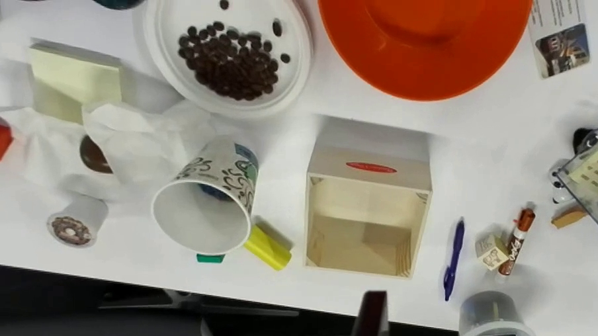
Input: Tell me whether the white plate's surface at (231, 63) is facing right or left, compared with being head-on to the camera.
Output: Left
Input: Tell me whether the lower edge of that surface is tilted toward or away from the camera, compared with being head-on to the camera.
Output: Away
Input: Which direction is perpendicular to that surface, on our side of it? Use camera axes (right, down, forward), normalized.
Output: (-0.16, 0.49, -0.86)
